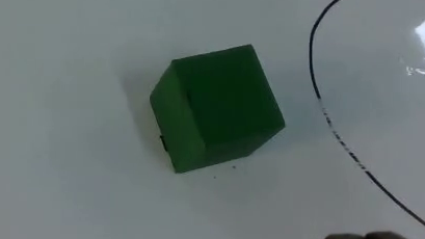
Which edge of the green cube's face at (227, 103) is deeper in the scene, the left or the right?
The right edge.
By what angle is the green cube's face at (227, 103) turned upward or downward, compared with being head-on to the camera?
25° upward.
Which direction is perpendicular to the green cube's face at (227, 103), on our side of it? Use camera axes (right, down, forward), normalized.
(0.32, -0.38, -0.87)
